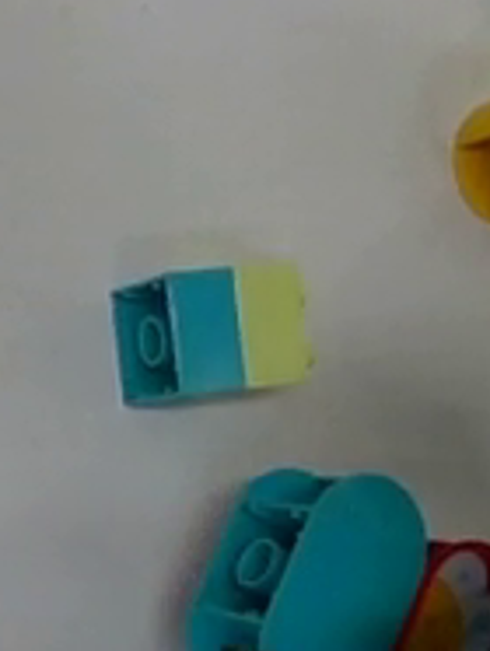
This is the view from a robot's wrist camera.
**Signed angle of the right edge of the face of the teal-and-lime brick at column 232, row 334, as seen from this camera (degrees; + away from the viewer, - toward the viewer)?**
32

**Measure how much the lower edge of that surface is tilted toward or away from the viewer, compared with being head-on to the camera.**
Toward the viewer by 8°.

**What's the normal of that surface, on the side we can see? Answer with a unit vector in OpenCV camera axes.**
x=0.53, y=-0.12, z=-0.84

